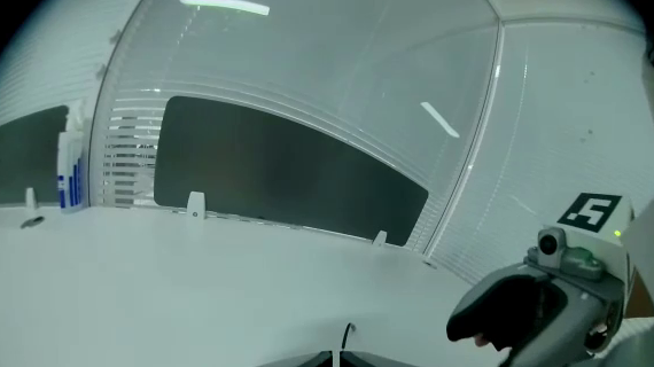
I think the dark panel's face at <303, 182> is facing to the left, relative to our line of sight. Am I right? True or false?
false
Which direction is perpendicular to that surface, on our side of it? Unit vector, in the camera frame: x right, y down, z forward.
(0.36, 0.12, -0.93)
